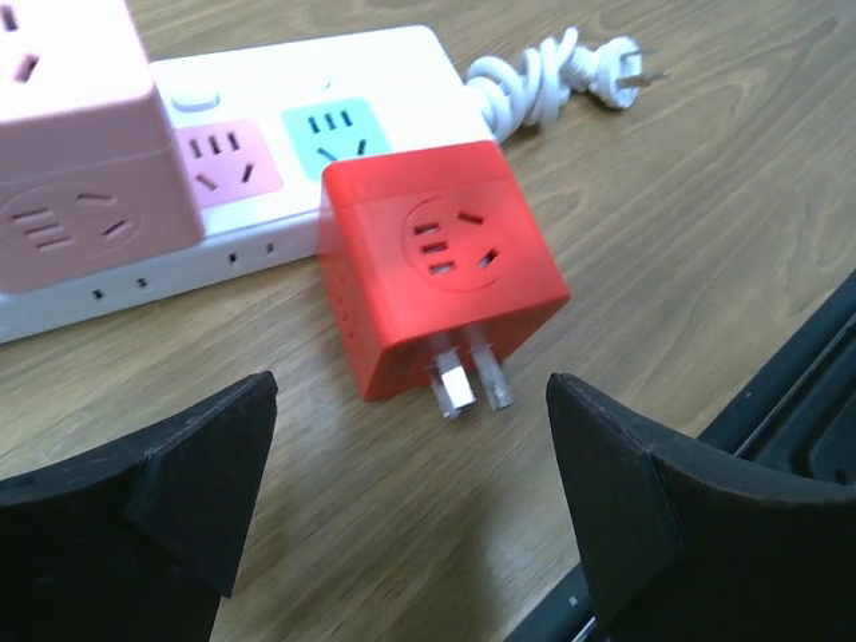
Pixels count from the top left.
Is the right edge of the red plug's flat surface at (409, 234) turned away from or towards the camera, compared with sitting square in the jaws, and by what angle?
away by 13°
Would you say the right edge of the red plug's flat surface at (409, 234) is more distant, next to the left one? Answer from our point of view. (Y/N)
Y
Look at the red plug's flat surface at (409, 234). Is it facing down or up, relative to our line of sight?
up
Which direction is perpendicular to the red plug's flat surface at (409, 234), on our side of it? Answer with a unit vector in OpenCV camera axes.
(0.22, -0.38, -0.90)
